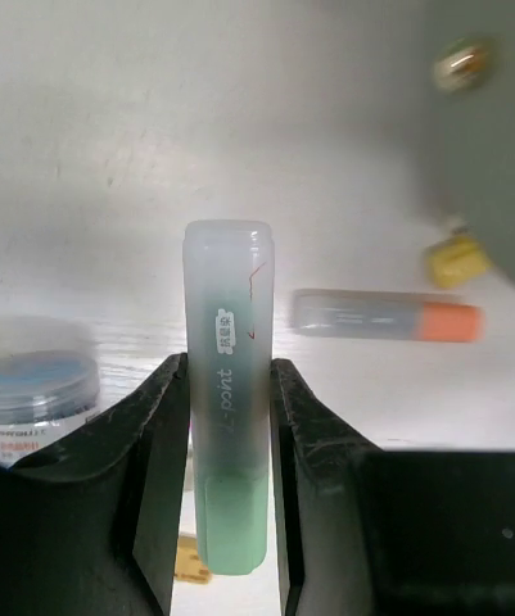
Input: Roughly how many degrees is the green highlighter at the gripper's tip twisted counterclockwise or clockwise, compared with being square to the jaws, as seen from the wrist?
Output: 0 degrees
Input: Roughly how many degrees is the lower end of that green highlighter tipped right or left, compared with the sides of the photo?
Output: 1 degree right
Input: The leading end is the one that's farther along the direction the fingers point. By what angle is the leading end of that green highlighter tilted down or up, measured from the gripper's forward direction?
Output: 59 degrees up
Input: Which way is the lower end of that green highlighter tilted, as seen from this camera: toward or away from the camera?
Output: away
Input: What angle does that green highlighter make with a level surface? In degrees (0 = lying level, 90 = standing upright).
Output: 7 degrees
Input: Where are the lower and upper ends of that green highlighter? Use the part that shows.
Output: column 233, row 575 and column 227, row 219
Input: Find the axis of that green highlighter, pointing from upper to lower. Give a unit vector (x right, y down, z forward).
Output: x=-0.01, y=0.94, z=0.33
